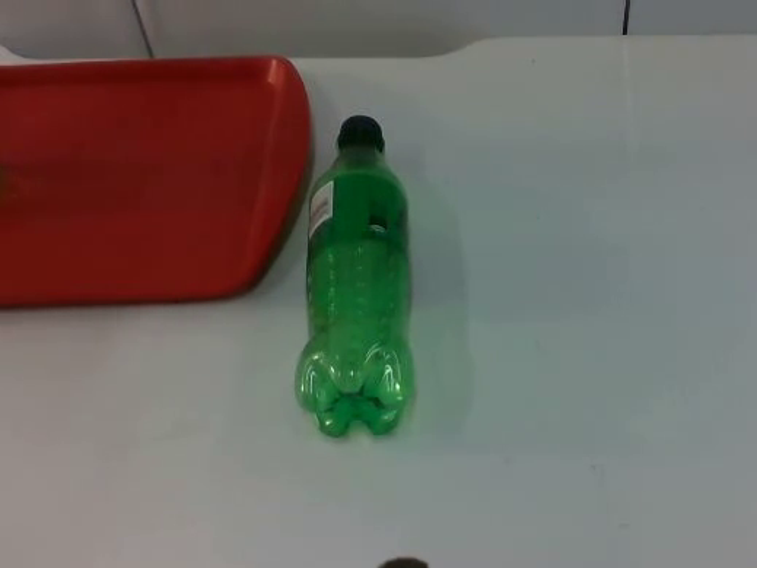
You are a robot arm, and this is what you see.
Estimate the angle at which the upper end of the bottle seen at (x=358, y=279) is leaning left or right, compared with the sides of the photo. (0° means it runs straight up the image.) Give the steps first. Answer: Ends: upper (x=362, y=115); lower (x=353, y=436)
Result: Right by 2 degrees
